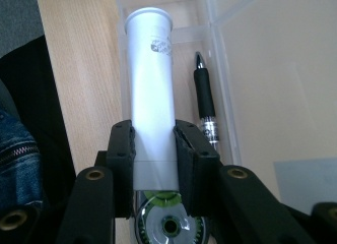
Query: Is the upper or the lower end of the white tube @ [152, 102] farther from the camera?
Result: upper
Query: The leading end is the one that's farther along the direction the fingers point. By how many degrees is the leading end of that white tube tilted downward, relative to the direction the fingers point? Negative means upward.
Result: -62
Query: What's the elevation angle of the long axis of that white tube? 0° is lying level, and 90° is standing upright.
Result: 1°
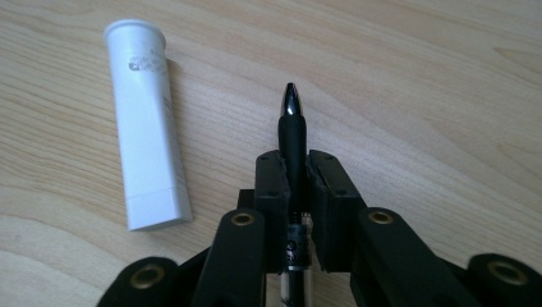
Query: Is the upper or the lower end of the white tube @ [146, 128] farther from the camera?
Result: upper
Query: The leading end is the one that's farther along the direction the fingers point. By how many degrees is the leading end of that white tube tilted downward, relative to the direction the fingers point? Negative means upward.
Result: -58
